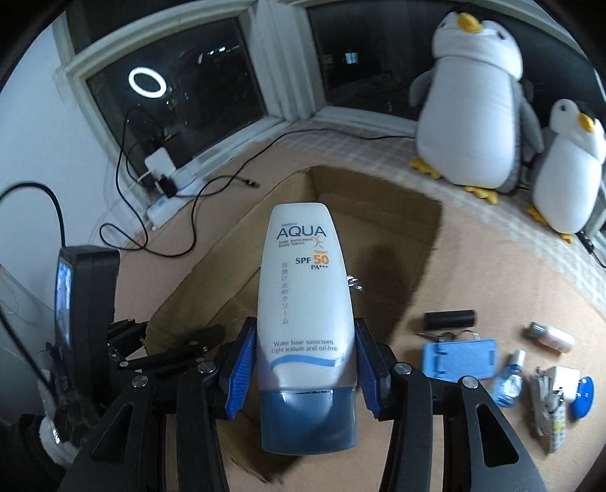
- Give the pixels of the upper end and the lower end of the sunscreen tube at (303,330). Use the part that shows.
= (298,203) and (308,454)
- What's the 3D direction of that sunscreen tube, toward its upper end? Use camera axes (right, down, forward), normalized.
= x=-0.04, y=-0.82, z=0.57
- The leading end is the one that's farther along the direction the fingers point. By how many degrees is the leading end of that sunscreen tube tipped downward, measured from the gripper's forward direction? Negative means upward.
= -44
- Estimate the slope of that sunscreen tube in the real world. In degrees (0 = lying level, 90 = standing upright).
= 5 degrees
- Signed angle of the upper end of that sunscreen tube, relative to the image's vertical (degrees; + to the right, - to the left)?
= -2
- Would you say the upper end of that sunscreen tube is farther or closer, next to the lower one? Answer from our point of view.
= farther
